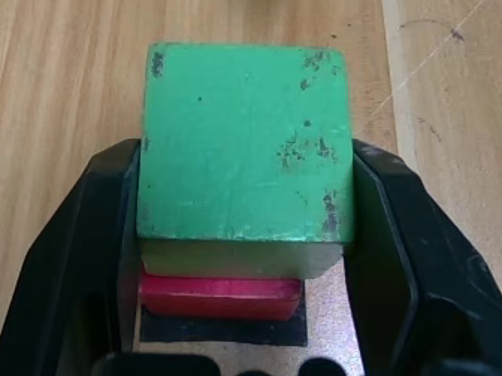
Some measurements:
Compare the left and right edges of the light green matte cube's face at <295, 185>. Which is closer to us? the left edge
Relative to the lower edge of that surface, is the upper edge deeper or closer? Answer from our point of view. deeper
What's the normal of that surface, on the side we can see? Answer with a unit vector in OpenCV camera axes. [0.13, -0.41, -0.90]
